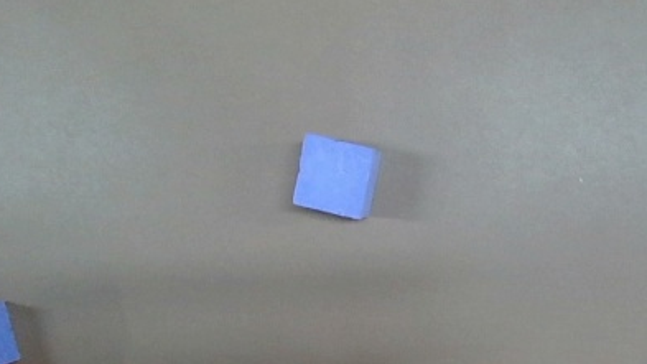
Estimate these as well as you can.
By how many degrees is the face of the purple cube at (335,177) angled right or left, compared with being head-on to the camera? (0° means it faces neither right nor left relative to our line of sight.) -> 11° left.
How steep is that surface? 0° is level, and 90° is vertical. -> 1°.
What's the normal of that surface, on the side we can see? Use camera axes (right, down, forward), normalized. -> [-0.21, -0.01, -0.98]
